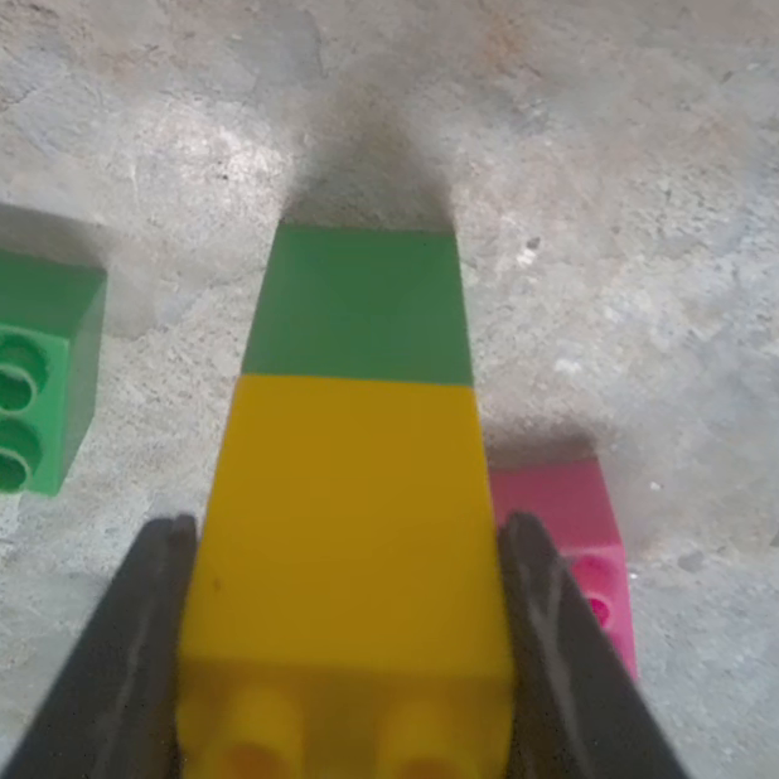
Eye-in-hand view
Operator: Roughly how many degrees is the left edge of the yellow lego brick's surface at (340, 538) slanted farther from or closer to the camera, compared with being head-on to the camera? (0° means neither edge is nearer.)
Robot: 3 degrees closer.
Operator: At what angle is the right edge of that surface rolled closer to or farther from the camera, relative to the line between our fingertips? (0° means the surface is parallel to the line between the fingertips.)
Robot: 2 degrees farther.
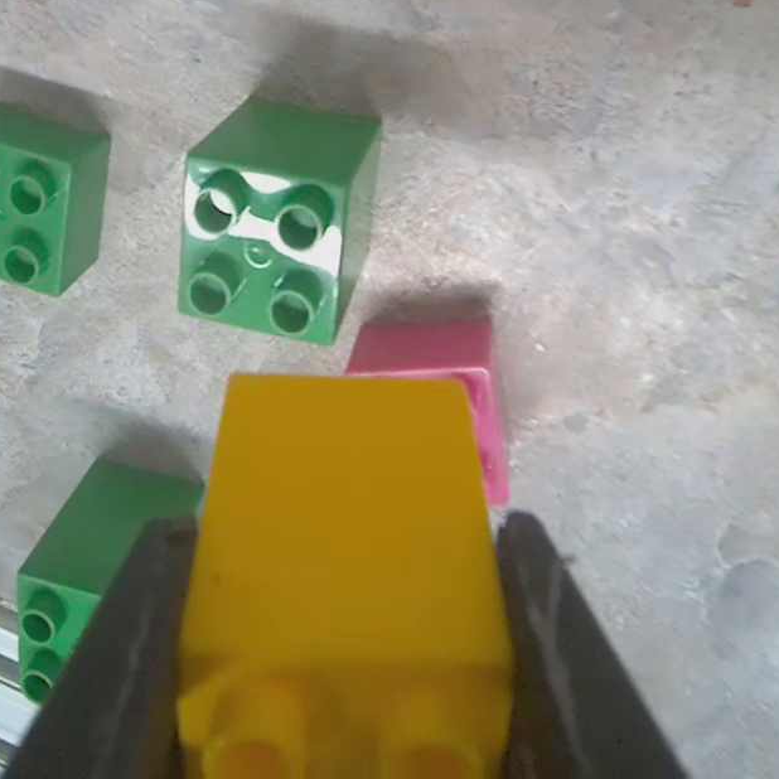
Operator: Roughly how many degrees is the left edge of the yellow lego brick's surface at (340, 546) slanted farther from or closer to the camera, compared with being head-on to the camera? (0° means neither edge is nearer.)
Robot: 2 degrees closer.
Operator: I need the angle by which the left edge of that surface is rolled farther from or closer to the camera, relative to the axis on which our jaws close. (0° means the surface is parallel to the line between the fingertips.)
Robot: 1 degree closer.
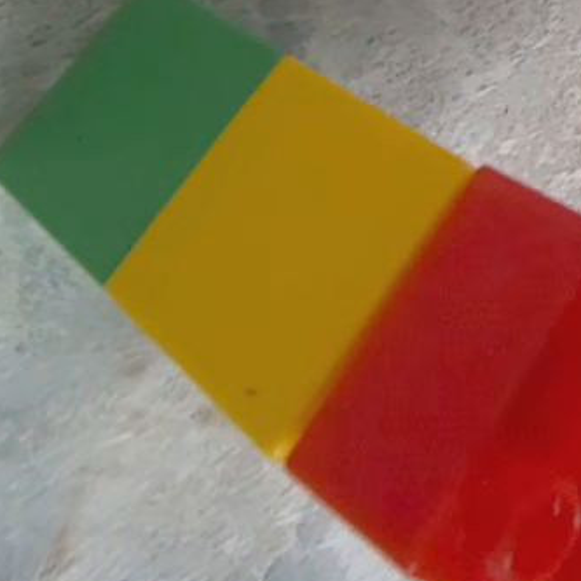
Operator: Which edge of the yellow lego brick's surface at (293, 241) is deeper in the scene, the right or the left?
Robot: Left.
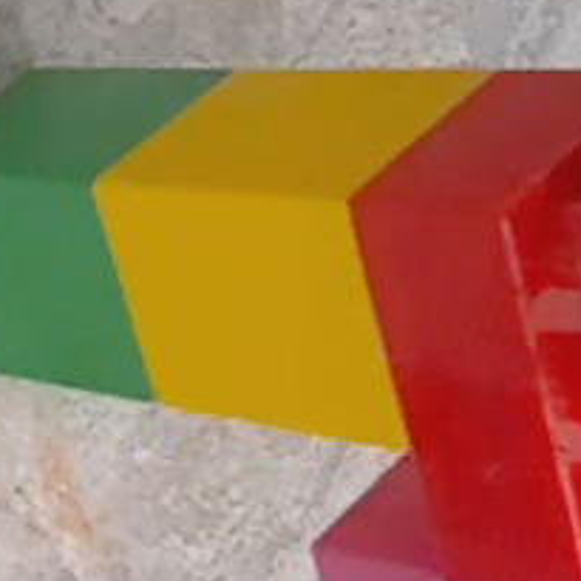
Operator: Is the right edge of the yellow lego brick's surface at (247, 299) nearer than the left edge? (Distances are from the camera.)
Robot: Yes.
